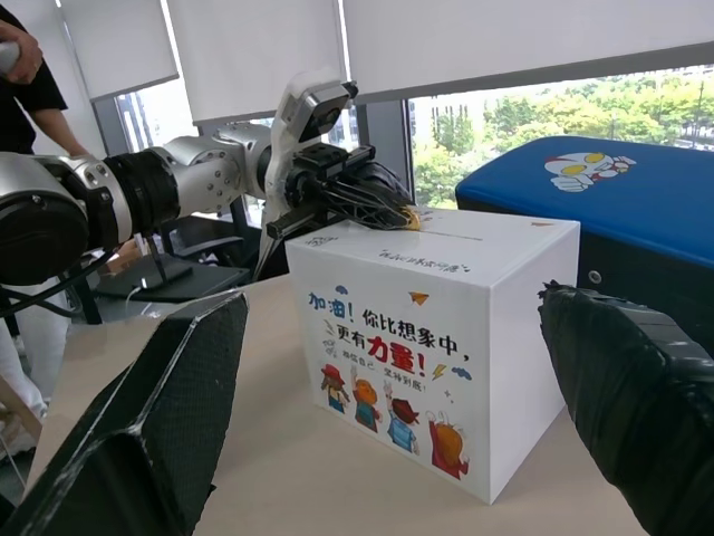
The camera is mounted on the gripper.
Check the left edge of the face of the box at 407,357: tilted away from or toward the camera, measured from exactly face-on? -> Away from the camera
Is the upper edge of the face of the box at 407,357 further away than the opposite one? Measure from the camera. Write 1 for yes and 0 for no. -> 0
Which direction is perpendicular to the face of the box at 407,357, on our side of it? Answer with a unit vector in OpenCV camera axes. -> [-0.68, 0.29, -0.67]
